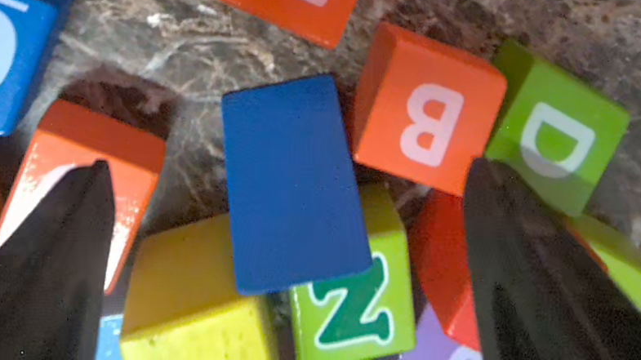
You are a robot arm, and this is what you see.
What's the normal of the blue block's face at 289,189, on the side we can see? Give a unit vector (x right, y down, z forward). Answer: (0.02, -0.24, -0.97)
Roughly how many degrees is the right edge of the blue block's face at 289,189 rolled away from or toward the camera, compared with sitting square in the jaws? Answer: toward by 3 degrees
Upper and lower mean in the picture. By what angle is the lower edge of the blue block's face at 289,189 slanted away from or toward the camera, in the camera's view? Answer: toward by 13 degrees
